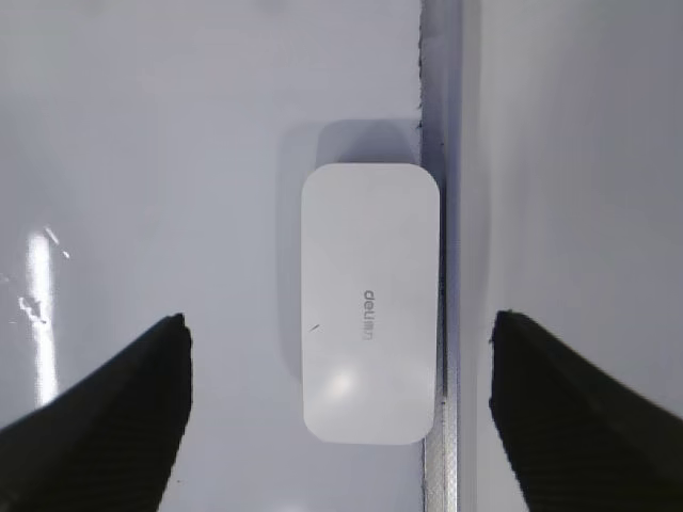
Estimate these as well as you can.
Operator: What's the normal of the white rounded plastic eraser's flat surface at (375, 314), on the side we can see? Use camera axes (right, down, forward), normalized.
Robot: (-0.06, 0.22, -0.97)
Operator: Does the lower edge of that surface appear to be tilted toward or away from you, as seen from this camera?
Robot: Away
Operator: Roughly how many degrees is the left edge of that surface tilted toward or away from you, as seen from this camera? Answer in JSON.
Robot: {"direction": "none", "degrees": 0}
